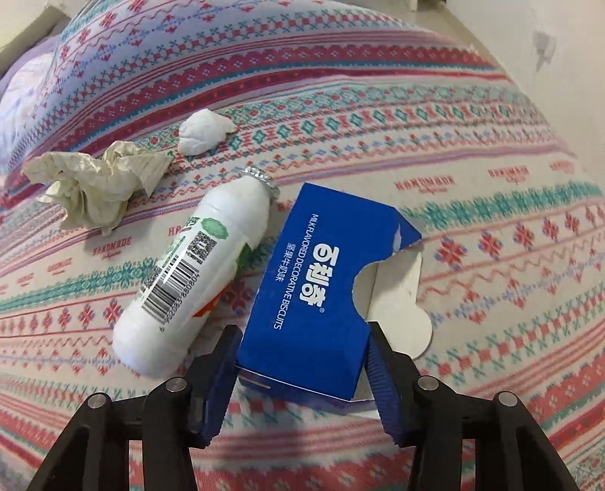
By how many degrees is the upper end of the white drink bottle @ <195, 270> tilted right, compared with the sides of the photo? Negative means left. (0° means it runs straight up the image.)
33

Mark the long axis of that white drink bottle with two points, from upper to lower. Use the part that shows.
<265, 173> and <135, 371>

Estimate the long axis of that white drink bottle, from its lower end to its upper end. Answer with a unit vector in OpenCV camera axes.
(0.48, -0.80, 0.36)

